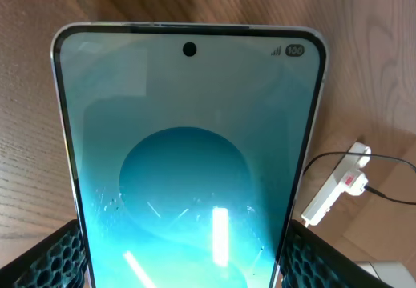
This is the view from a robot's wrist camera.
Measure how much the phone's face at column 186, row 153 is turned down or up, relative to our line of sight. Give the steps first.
Normal (right, down, forward): x=0.06, y=0.40, z=-0.91
Result: 26 degrees down

